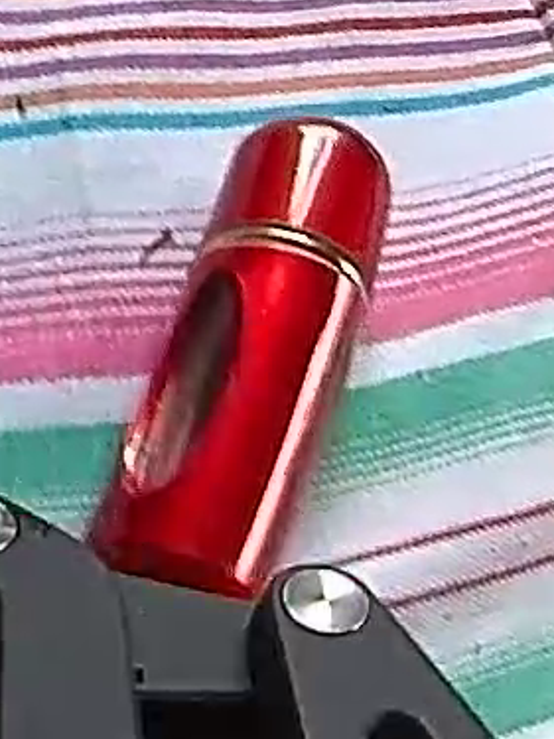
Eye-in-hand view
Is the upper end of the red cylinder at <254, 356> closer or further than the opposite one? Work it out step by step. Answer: Ends: upper <328, 120>; lower <159, 585>
Axis, lower to upper (right, down, forward): [0.29, -0.85, 0.44]
Result: further
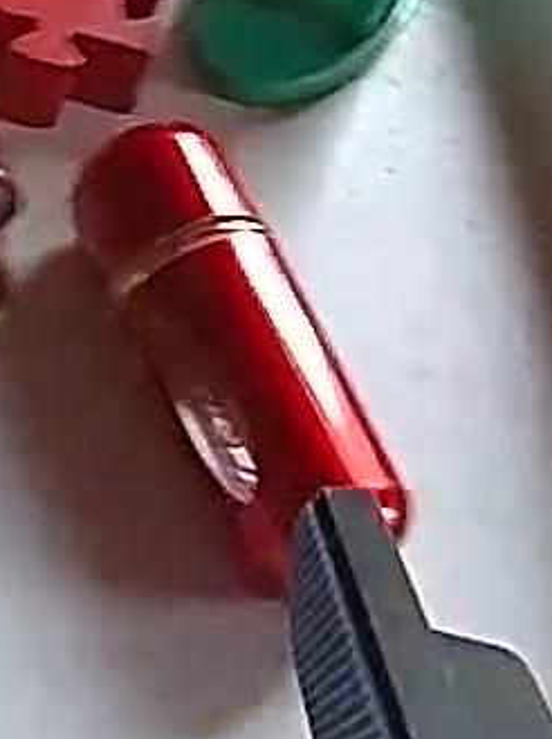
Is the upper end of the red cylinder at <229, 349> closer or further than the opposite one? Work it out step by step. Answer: Ends: upper <114, 134>; lower <343, 563>
Axis, lower to upper (right, down, forward): [-0.46, -0.84, 0.28]
Result: further
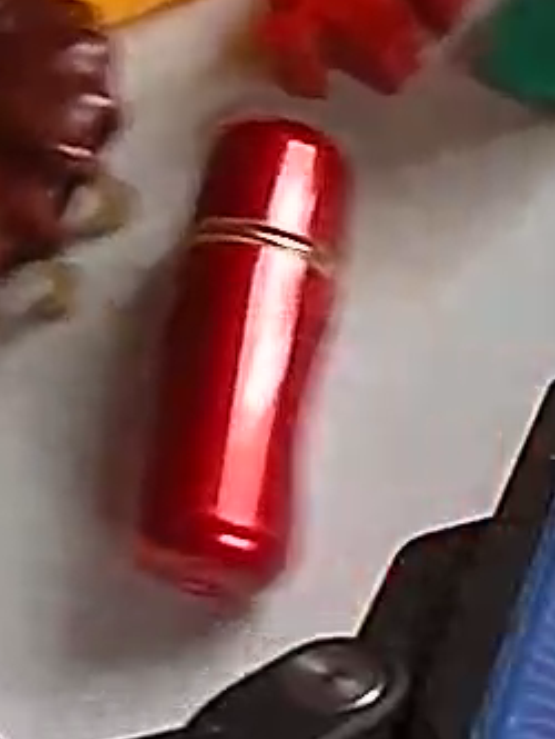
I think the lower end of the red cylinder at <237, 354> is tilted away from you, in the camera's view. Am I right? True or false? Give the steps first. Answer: Ends: lower <187, 588>; upper <298, 121>
Axis, upper to lower (right, down, forward): [-0.22, 0.91, -0.36]
Result: false
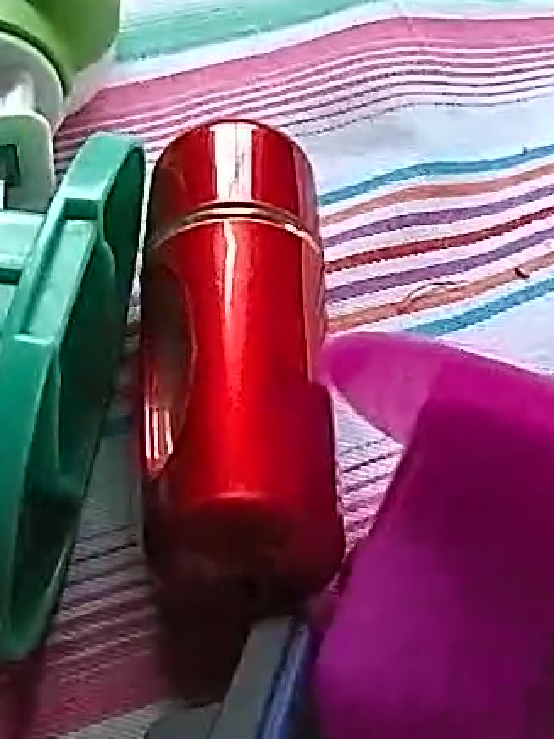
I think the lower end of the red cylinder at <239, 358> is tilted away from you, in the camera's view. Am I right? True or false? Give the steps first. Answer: Ends: lower <250, 598>; upper <236, 119>
Axis, upper to lower (right, down, forward): [0.05, 0.83, -0.55]
Result: false
